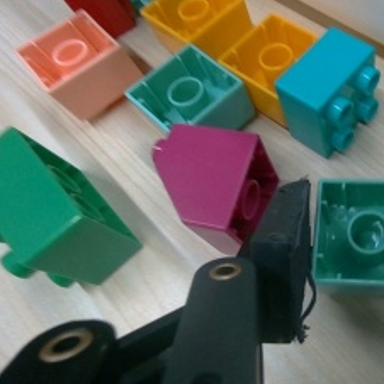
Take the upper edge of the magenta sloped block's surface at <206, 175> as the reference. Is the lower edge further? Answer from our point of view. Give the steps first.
Normal (right, down, forward): x=-0.39, y=-0.40, z=-0.83
Result: No
